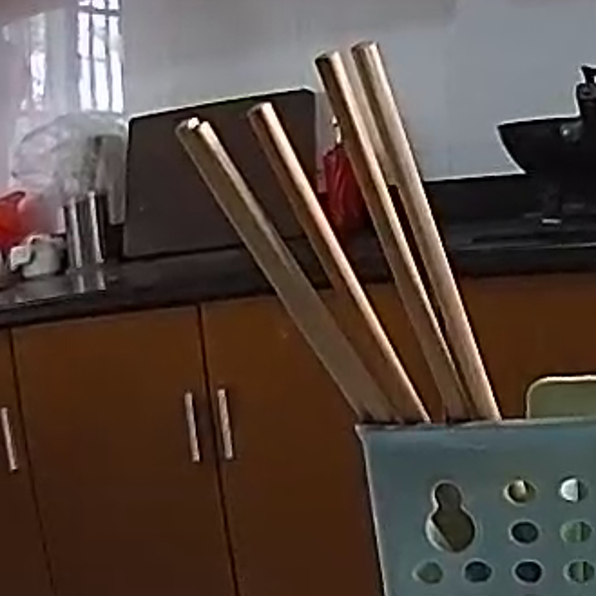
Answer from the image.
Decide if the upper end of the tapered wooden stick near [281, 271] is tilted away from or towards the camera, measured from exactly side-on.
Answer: towards the camera
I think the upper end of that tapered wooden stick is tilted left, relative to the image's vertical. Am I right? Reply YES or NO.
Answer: YES
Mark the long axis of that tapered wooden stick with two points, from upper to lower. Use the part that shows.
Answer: [186, 118] and [381, 423]
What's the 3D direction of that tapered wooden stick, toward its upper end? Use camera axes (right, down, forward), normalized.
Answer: [-0.53, -0.80, -0.27]
